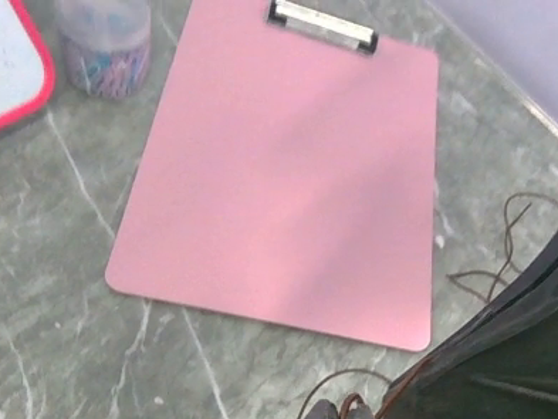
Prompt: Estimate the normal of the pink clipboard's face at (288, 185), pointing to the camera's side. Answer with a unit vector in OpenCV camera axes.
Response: x=0.18, y=-0.59, z=-0.79

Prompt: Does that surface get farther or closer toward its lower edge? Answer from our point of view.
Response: closer

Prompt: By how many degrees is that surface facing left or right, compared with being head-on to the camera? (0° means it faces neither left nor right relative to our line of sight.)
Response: 14 deg right

